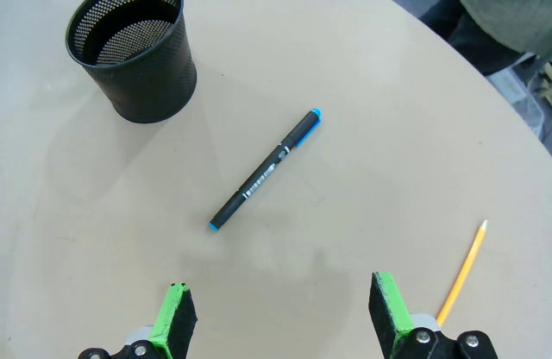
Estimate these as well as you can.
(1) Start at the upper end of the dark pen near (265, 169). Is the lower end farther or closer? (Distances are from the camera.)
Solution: closer
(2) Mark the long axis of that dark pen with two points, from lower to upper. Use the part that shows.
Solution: (211, 227) and (321, 111)
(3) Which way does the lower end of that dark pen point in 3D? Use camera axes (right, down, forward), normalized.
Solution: x=-0.66, y=0.71, z=-0.25
